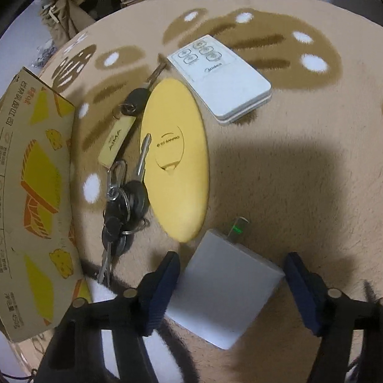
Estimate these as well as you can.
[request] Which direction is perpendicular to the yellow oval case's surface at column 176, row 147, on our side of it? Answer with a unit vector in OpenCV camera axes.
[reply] x=-0.33, y=-0.19, z=-0.92
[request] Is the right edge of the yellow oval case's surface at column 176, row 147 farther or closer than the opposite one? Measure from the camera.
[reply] closer
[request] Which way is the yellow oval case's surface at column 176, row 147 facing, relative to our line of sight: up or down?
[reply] up
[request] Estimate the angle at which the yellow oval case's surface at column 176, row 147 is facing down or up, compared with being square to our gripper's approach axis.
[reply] 22 deg up
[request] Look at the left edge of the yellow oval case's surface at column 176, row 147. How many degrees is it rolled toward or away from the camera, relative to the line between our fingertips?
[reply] 8 deg away from the camera
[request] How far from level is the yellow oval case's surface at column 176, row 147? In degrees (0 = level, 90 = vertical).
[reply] 2 deg
